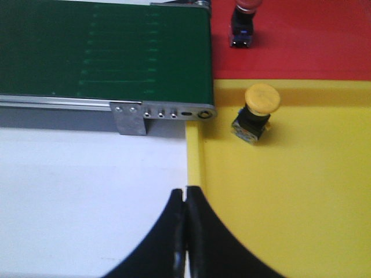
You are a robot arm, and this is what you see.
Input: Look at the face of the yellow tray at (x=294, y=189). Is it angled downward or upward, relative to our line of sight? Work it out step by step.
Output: Normal (right, down, forward): [0.04, -0.46, -0.89]
Result: up
